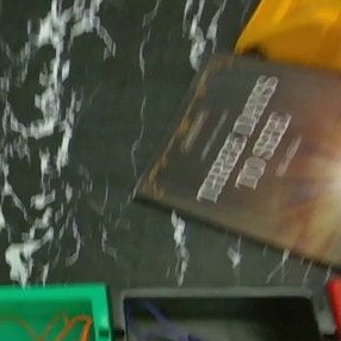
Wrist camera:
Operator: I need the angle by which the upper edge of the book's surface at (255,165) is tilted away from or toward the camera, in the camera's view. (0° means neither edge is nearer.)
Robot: 21 degrees away.
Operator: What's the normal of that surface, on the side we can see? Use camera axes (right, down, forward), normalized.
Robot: x=0.03, y=-0.35, z=-0.94
